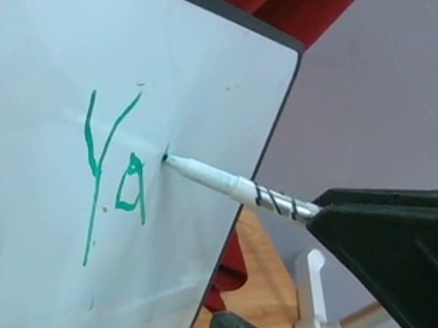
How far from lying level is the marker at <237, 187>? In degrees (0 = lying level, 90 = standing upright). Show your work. Ends: right <315, 218>; left <162, 159>
Axis, left to right (right, down, forward): [0.93, 0.37, -0.09]
Up: [0.79, -0.55, -0.27]
Result: 34°
